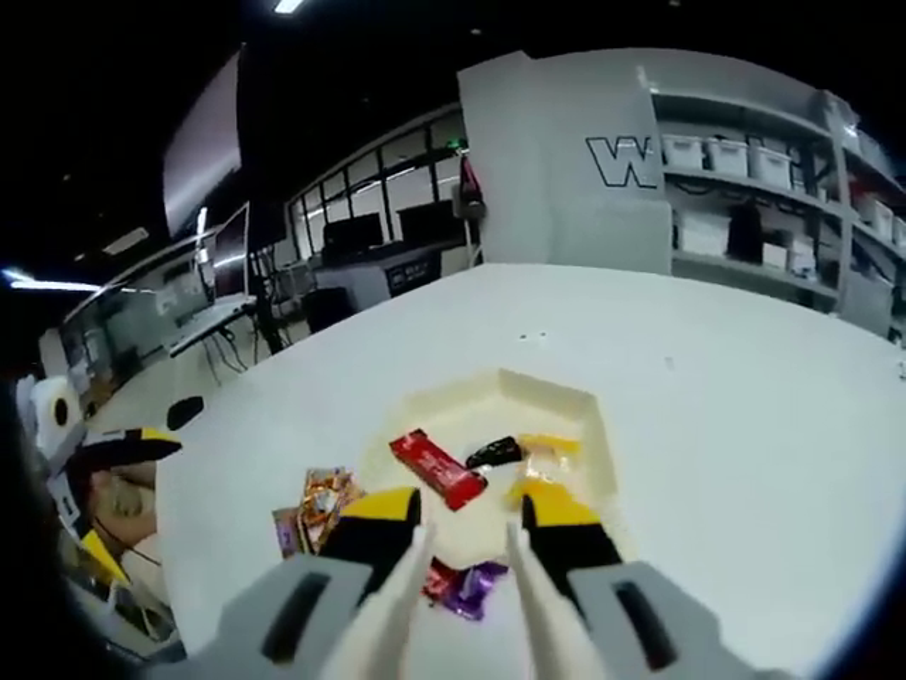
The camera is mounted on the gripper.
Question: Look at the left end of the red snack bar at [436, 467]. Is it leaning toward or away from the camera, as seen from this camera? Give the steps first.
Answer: Ends: left [399, 433]; right [473, 500]
Axis, right to left (right, down, forward): (-0.63, -0.27, 0.73)
Result: away from the camera

